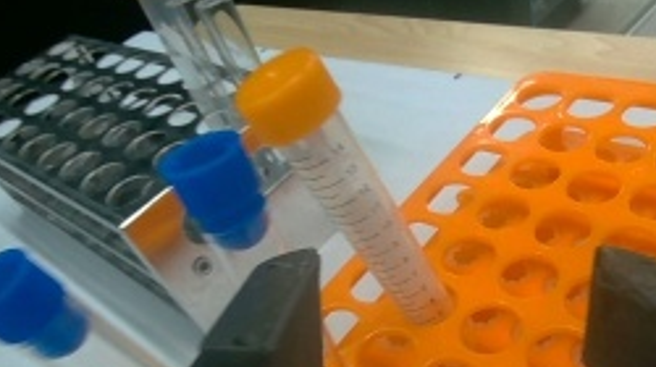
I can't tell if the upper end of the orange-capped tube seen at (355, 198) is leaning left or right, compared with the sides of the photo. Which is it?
Left.
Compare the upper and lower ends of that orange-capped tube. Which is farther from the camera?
Lower.
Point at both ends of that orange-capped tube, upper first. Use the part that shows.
(264, 64) and (437, 321)
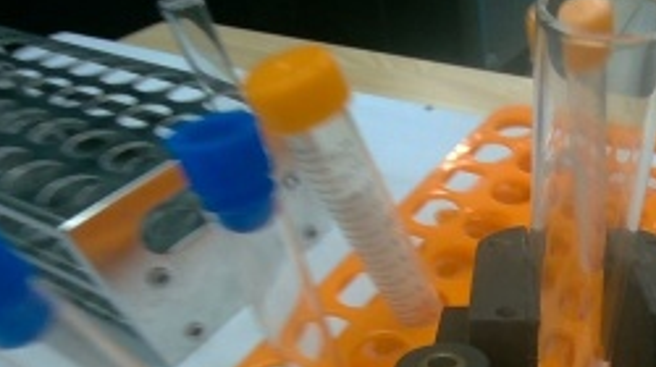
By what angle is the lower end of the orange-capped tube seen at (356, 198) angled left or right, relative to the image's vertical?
Right by 29°.
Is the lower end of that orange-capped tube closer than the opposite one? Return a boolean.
False
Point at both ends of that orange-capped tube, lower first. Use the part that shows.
(426, 325) and (276, 54)
